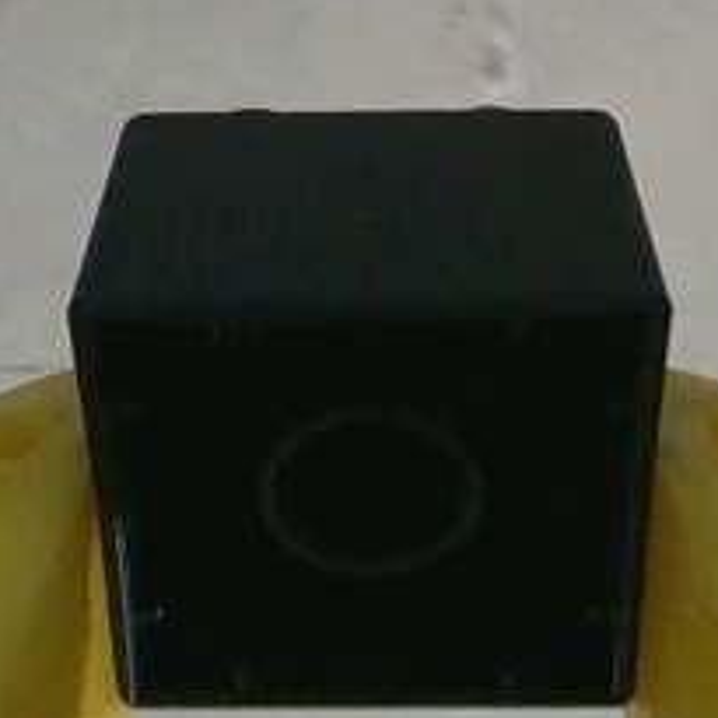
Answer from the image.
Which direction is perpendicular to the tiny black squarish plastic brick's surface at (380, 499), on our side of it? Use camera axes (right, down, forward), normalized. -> (-0.01, 0.60, -0.80)
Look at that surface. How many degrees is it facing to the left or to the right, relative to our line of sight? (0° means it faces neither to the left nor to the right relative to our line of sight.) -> 0°.
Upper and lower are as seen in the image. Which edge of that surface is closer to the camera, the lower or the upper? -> Upper.
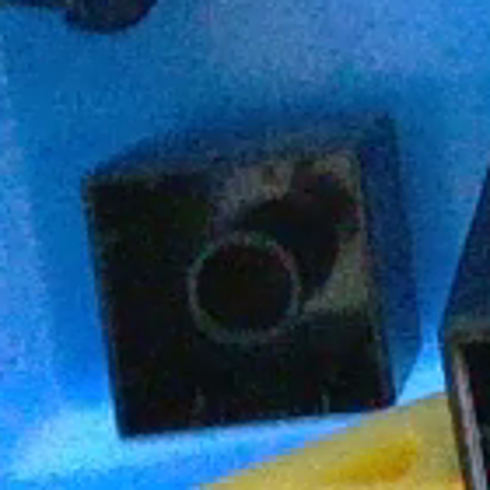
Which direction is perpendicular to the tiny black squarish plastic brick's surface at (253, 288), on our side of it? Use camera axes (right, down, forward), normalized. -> (-0.25, 0.26, -0.93)
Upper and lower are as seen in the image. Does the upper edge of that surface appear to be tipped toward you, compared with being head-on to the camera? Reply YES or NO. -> YES
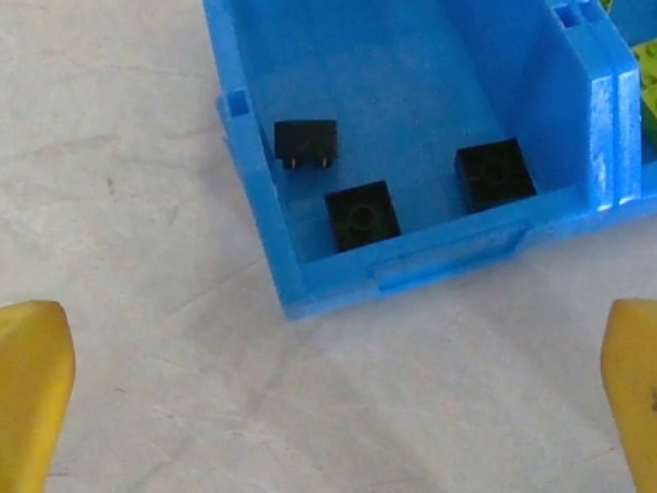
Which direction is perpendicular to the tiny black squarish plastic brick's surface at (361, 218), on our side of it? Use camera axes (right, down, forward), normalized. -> (-0.01, -0.30, -0.95)
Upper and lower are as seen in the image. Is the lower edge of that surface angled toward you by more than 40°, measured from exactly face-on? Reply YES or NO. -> NO
